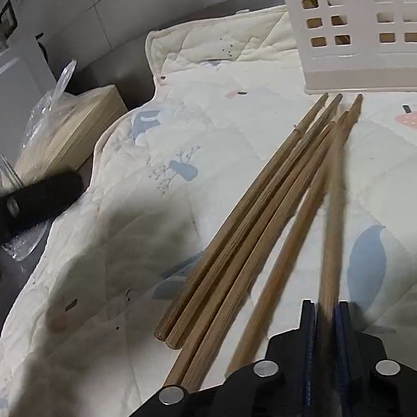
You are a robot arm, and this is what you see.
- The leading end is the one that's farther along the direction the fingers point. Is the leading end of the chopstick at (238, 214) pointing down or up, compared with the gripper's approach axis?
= up
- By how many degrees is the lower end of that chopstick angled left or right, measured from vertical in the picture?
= 35° left
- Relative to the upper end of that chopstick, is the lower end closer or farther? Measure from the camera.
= closer
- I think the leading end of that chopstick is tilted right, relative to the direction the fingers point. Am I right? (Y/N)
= Y
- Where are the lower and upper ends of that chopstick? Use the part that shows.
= (159, 339) and (329, 95)
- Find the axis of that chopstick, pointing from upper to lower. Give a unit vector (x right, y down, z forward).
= x=-0.55, y=0.70, z=-0.46
